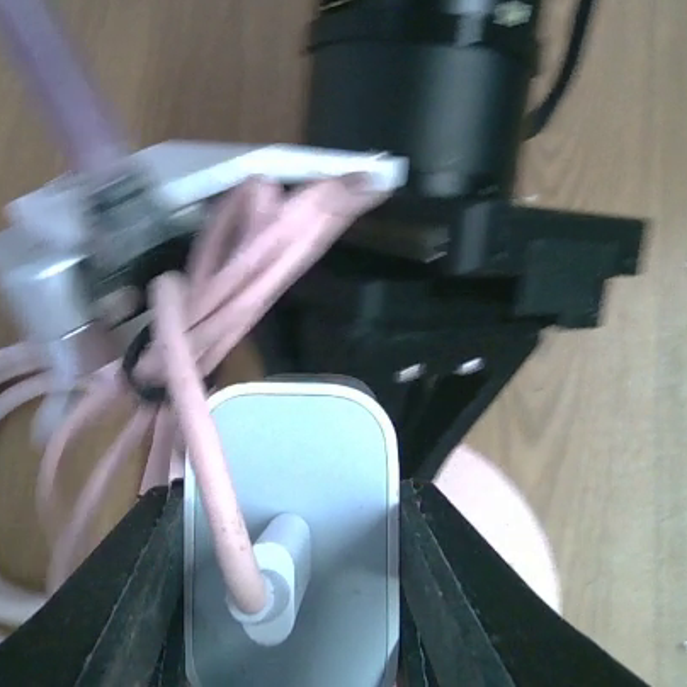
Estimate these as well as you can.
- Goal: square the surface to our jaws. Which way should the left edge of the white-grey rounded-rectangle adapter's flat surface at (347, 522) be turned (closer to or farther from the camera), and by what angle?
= Turn it 9 degrees closer to the camera.
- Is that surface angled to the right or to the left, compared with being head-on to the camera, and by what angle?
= 4 degrees left.
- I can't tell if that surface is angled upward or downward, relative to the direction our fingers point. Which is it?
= Up.
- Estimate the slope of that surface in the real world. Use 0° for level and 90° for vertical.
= 11 degrees.
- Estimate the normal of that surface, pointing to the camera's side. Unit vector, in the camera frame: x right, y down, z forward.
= [-0.08, -0.05, -1.00]
